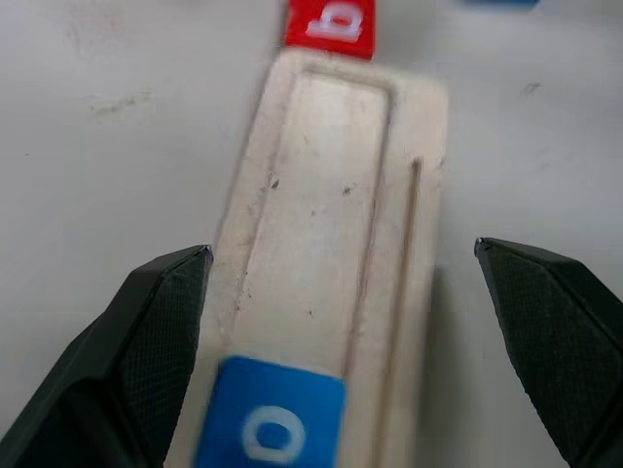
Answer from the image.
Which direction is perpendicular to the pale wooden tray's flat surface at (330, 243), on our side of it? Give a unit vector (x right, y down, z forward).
x=0.10, y=-0.31, z=-0.95
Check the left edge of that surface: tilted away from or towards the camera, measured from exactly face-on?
Towards.
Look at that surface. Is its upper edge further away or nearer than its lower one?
Further away.
